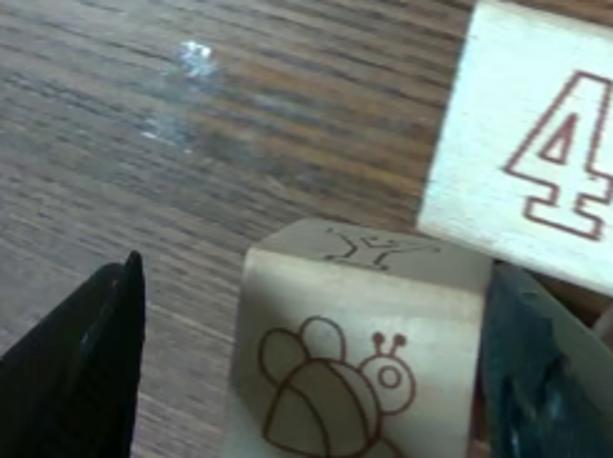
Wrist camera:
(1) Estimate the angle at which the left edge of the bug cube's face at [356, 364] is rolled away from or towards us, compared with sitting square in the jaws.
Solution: Away from us by 14°
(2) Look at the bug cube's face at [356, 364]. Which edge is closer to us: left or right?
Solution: The right edge
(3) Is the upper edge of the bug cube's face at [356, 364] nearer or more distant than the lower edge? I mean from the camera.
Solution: Nearer
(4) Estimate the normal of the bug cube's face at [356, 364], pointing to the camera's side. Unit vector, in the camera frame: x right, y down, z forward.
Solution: (-0.26, 0.18, -0.95)
